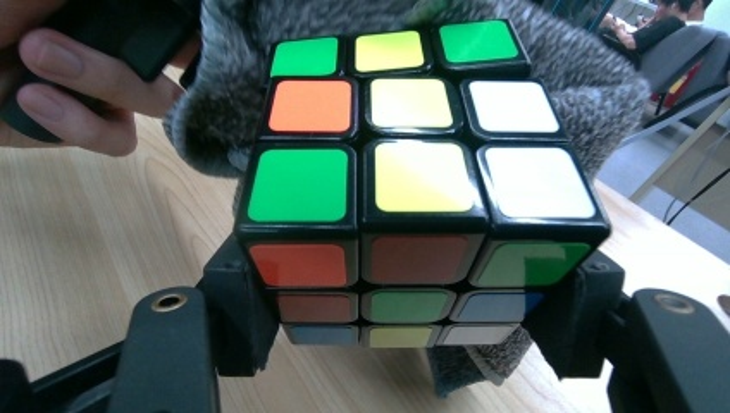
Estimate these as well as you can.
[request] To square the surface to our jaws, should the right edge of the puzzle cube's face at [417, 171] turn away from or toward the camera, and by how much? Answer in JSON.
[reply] {"turn": "none", "degrees": 0}
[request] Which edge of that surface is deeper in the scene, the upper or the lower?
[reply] the upper edge
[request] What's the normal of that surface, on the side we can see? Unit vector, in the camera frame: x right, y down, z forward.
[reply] x=0.00, y=-0.52, z=-0.85
